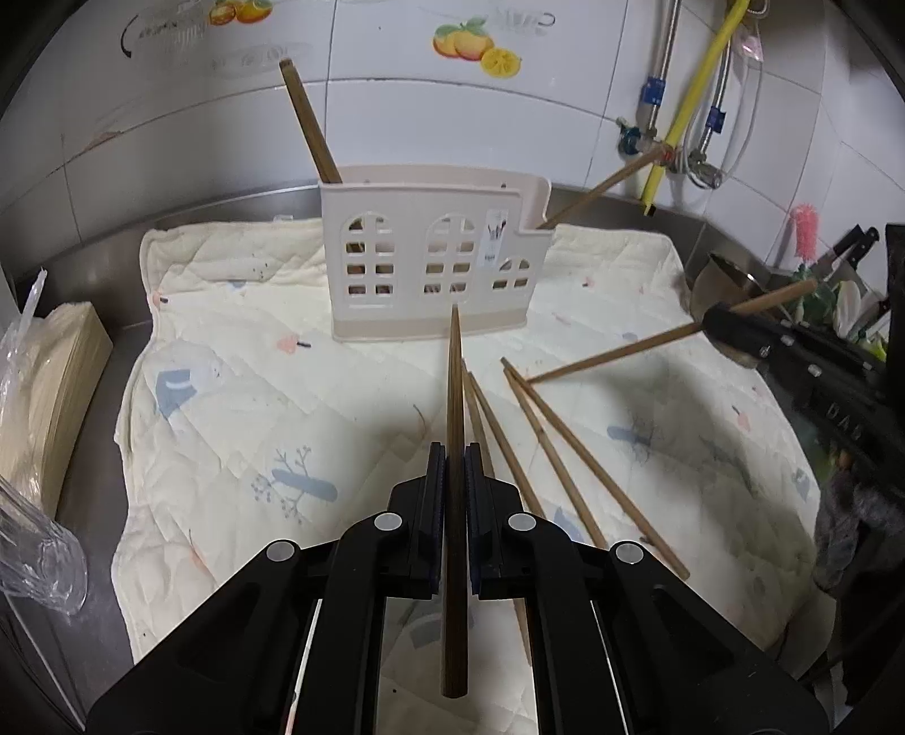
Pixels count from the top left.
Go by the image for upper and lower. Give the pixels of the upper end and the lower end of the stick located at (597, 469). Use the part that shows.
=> (501, 359) and (687, 579)
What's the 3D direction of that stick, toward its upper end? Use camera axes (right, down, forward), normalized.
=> [-0.52, -0.66, 0.54]
